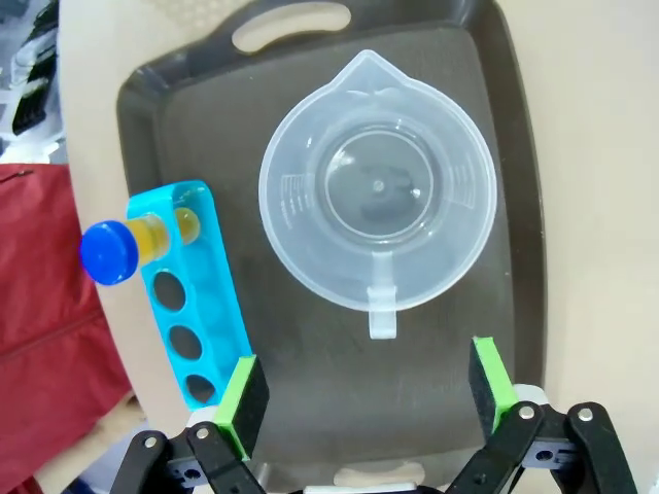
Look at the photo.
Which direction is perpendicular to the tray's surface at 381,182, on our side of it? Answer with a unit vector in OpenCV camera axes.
x=-0.14, y=0.21, z=-0.97
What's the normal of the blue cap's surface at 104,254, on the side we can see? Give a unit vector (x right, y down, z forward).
x=-0.01, y=0.17, z=-0.99
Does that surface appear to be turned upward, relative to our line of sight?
No
